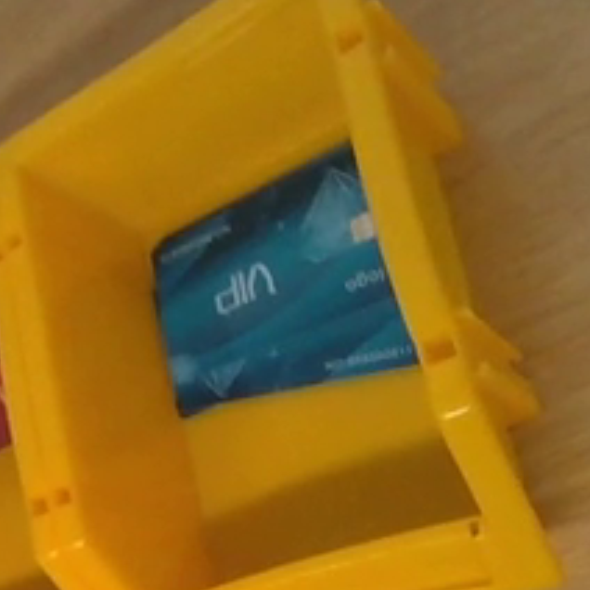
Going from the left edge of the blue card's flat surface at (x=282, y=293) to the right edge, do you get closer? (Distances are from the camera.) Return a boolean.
true
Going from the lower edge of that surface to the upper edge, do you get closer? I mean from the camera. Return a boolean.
false
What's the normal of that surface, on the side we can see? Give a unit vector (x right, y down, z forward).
[-0.40, -0.27, -0.87]
